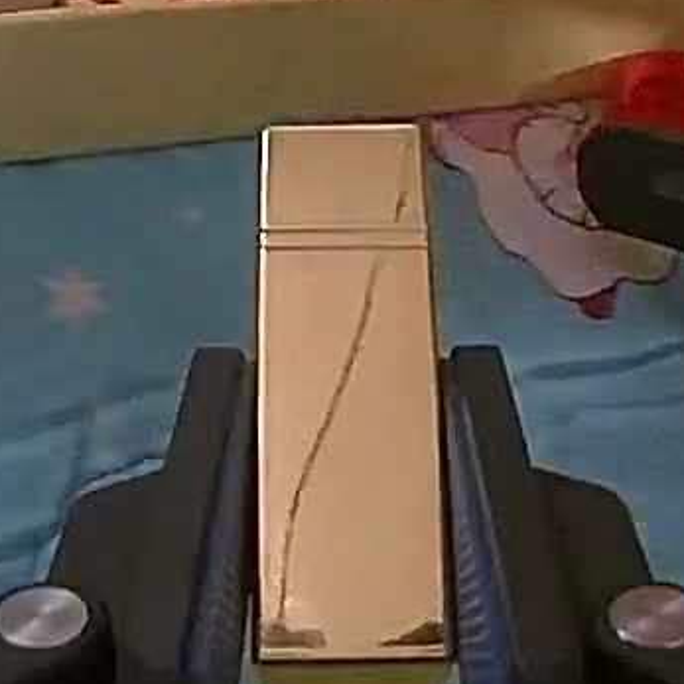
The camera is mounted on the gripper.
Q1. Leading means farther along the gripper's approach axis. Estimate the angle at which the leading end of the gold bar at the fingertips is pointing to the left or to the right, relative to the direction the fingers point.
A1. To the left by 1 degree

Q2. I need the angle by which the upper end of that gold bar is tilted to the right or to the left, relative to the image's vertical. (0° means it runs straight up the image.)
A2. To the left by 1 degree

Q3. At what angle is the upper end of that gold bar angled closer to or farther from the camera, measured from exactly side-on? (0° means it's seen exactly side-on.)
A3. Farther from the camera by 26 degrees

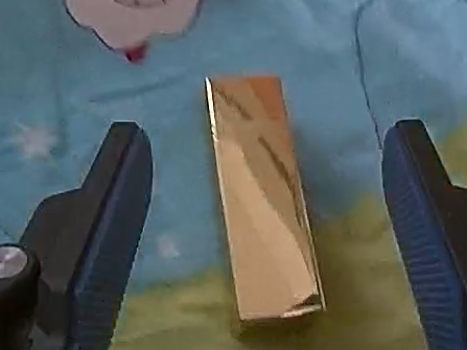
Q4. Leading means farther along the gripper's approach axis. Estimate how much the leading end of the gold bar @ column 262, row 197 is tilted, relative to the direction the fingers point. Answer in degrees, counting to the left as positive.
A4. 12

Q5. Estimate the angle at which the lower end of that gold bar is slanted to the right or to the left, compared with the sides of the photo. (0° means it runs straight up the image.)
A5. To the right by 11 degrees

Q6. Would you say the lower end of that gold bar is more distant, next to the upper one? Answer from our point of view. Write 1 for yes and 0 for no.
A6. 0

